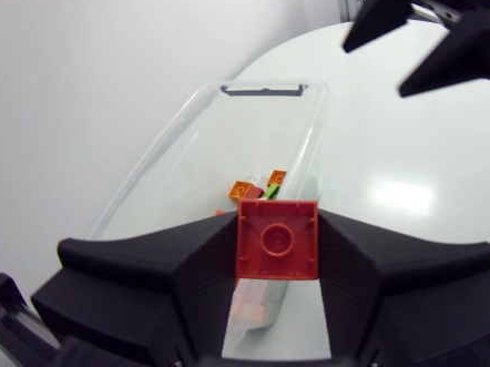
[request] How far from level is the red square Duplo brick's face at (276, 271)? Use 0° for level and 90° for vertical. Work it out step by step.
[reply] Normal (right, down, forward): (-0.13, -0.21, -0.97)
Up: (-0.33, -0.57, -0.75)
Result: 27°
